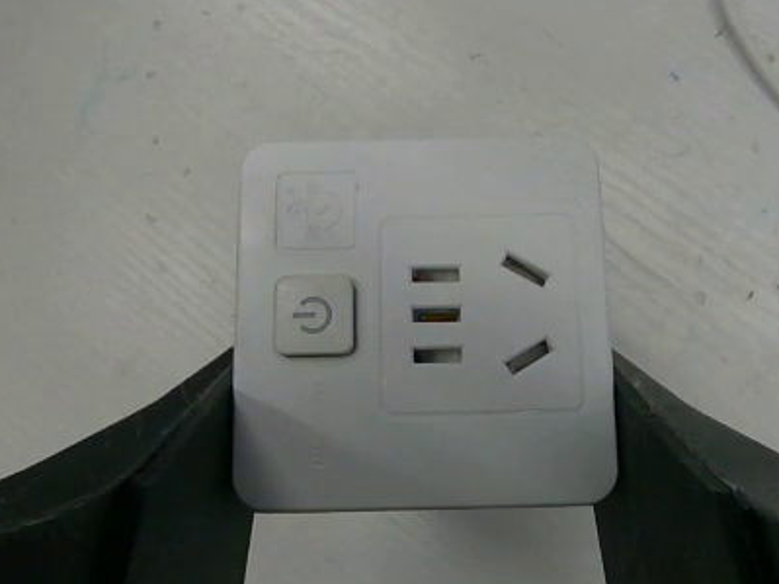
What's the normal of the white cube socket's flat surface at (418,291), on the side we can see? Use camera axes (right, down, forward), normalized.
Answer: x=-0.06, y=-0.09, z=-0.99
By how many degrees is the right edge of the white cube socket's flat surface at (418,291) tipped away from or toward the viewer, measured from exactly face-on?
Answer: 1 degree toward the viewer.
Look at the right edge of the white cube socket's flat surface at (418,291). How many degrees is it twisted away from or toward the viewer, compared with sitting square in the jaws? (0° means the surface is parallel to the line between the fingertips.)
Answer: 0 degrees.
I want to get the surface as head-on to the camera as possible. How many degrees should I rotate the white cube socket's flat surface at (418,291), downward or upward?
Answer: Turn it 5 degrees downward.
